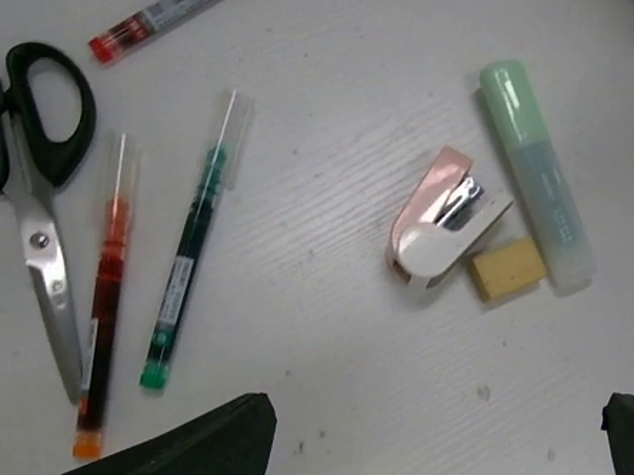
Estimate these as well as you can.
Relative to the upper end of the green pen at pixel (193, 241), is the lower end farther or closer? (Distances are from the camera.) closer
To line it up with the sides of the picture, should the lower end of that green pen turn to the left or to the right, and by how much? turn it 18° right
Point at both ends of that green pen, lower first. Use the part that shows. (146, 388) and (242, 94)
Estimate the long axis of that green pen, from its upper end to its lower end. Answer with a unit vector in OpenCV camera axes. (-0.26, 0.91, -0.33)
